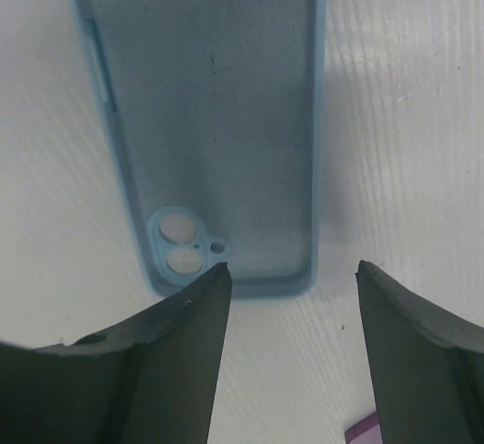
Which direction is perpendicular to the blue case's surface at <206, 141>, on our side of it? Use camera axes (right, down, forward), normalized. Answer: (-0.08, 0.49, -0.87)
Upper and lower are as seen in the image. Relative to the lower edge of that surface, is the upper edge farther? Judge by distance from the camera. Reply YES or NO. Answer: NO
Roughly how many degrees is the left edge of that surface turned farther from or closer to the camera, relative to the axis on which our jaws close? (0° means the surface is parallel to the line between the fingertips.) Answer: Closer by 3 degrees.
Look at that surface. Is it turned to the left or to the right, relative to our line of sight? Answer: Left.
